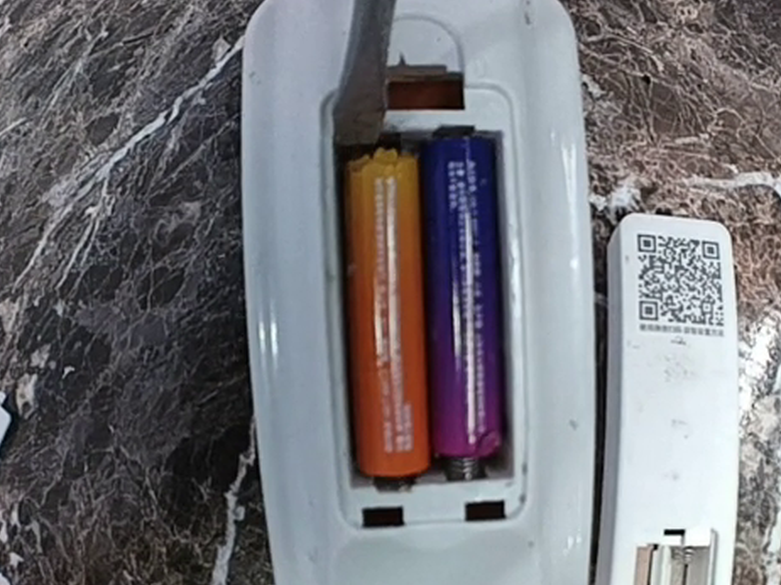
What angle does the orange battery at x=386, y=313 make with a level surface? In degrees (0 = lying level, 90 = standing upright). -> 16 degrees
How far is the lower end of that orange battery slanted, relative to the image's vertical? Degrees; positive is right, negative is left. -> 2
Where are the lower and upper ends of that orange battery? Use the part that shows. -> x=392, y=477 and x=382, y=149
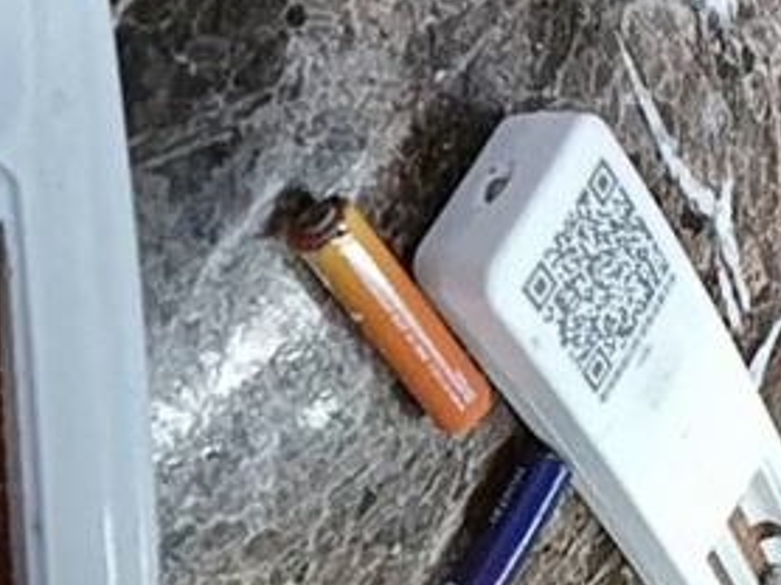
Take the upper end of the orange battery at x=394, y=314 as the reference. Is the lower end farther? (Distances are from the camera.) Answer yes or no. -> Yes
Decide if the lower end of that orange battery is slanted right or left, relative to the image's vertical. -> Right
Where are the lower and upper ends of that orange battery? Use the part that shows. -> x=476, y=423 and x=309, y=208
